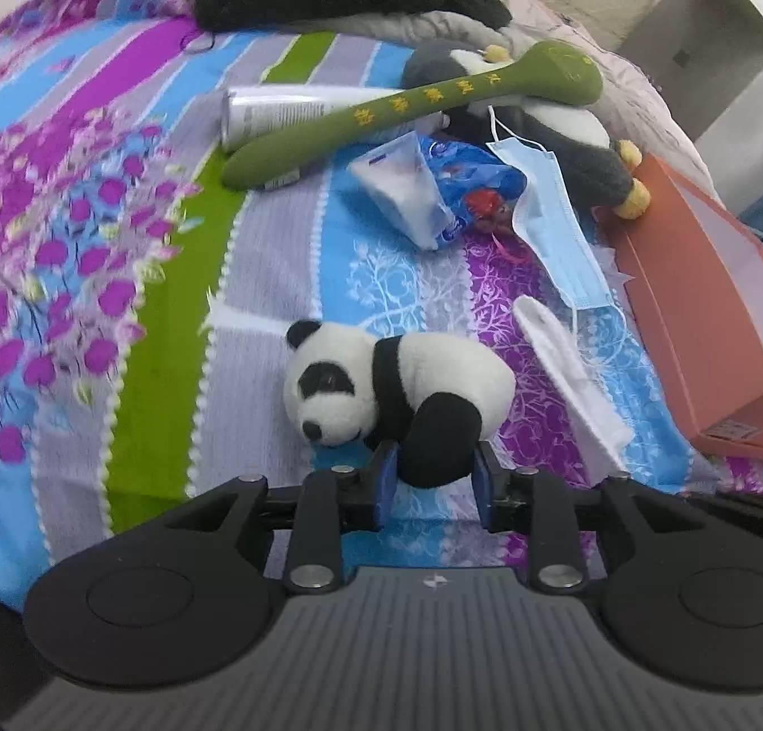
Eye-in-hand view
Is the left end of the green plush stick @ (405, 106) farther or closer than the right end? Closer.
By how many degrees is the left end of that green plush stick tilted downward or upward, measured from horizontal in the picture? 17° downward.
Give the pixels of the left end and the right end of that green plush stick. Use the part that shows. (223, 182) and (598, 65)
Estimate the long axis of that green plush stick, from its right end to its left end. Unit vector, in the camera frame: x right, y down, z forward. x=-0.82, y=0.53, z=-0.21
